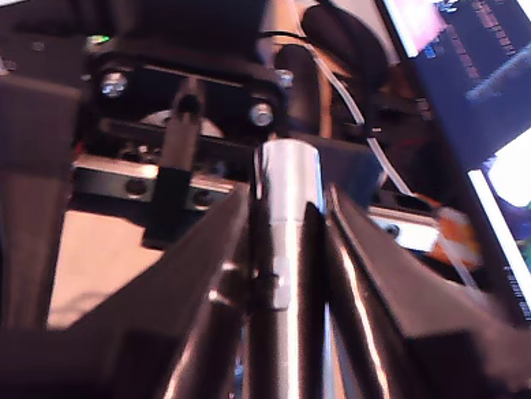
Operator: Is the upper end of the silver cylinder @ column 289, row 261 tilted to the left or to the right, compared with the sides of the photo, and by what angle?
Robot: To the left by 2 deg
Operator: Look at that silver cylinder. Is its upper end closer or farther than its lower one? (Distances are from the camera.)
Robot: Farther
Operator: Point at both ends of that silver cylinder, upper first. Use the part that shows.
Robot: column 284, row 140 and column 294, row 398
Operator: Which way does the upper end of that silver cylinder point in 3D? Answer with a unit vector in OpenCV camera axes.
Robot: [-0.01, -0.91, 0.42]
